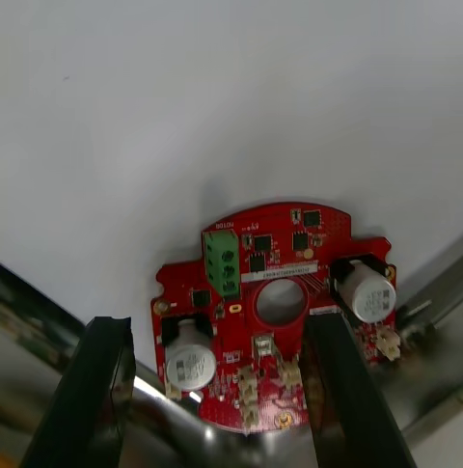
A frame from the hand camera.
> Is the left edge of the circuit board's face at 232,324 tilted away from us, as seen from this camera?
no
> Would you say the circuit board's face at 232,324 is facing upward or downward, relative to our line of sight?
down
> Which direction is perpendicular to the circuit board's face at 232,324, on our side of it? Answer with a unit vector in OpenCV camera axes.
(0.18, 0.35, -0.92)
